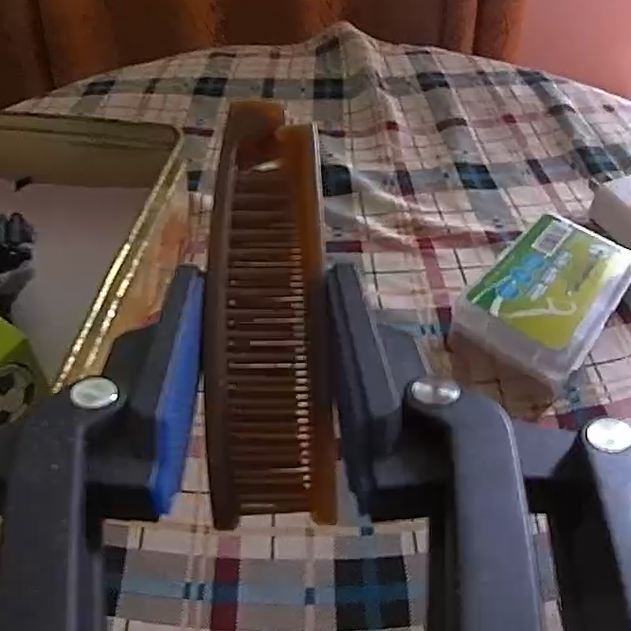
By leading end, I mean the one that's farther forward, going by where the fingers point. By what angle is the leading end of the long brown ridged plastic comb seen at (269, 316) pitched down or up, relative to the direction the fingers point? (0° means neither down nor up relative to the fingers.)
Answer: 35° up
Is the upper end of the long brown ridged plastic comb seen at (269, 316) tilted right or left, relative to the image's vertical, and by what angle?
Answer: 0°
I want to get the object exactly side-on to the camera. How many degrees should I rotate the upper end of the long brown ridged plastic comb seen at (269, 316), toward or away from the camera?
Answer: turn it 25° toward the camera
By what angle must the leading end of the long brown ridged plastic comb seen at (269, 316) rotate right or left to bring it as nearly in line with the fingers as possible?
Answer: turn it 1° left
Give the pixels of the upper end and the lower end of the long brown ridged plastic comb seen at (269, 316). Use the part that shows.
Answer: (270, 101) and (267, 528)
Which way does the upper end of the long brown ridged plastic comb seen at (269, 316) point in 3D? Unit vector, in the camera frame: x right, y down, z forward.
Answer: x=-0.03, y=-0.93, z=0.37
